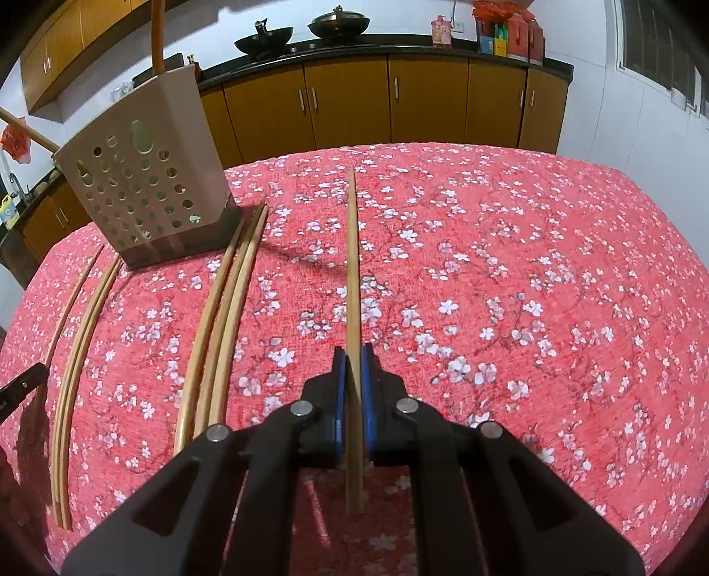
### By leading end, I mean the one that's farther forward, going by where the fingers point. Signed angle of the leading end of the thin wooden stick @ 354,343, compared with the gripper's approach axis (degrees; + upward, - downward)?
36

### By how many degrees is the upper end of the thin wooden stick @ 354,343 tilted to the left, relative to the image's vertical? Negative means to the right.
0

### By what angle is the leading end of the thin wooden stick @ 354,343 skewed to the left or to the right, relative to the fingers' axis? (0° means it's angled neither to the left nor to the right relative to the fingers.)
0 degrees

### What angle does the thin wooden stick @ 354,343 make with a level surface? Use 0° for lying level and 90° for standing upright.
0 degrees

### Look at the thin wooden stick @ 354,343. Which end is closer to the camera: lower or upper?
lower

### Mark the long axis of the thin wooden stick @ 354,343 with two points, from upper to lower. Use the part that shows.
352,169 and 355,513

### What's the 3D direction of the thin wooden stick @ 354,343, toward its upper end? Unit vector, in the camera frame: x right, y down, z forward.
x=-0.01, y=-0.77, z=0.64

